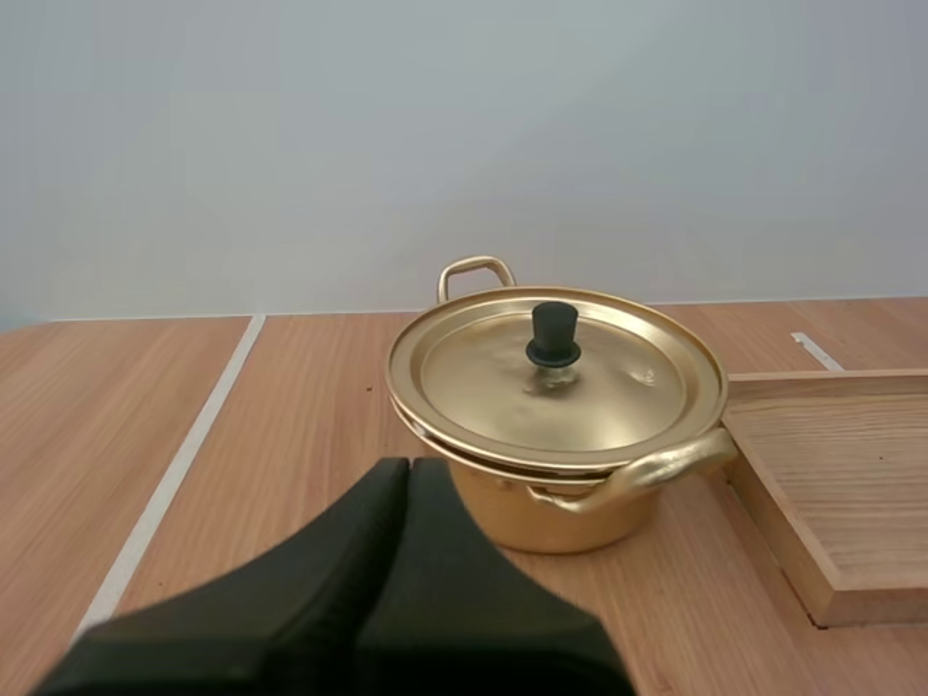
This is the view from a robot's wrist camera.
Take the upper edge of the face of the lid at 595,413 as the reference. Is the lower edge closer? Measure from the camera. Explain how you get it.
Normal (right, down, forward): [-0.02, -0.87, -0.50]
Result: Yes
